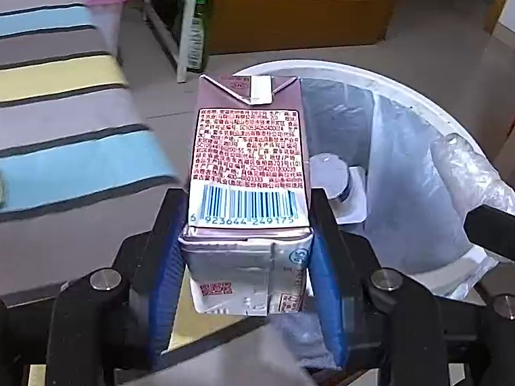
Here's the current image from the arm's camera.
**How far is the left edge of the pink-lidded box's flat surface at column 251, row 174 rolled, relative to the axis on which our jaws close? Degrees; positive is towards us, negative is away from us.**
1

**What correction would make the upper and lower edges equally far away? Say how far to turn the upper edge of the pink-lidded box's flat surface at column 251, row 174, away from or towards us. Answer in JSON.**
{"turn": "towards", "degrees": 36}

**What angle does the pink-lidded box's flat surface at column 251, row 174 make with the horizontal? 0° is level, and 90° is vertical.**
12 degrees

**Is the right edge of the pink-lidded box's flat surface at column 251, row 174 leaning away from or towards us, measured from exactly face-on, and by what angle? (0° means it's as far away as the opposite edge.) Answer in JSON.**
{"direction": "away", "degrees": 3}

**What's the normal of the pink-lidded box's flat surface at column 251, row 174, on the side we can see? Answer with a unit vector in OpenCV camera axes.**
(0.06, -0.55, -0.83)

